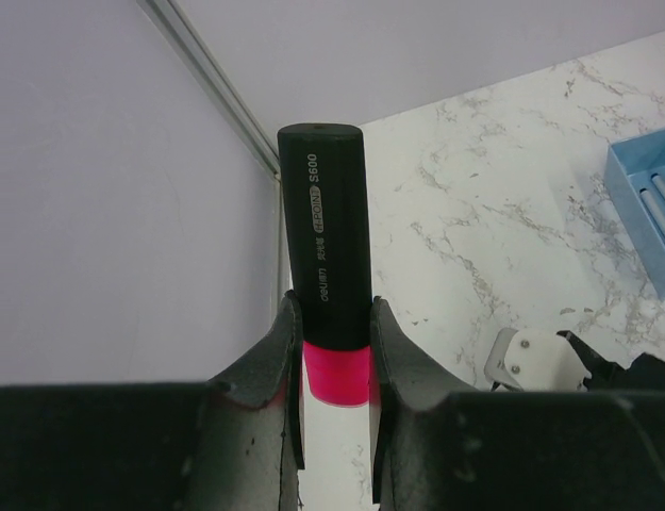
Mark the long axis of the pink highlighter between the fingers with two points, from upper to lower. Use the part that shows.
(319, 123) and (342, 406)
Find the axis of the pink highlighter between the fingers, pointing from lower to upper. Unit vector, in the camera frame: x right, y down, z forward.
x=-0.07, y=-0.90, z=-0.44
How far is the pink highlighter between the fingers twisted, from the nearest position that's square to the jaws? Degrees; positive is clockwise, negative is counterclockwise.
-3
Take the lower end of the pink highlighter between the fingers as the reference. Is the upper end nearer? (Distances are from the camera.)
yes
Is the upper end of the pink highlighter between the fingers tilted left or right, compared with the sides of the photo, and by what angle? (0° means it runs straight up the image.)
5° left
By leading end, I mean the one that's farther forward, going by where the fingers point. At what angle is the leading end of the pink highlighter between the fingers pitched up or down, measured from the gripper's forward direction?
66° up
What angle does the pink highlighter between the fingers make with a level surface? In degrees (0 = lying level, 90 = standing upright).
53°
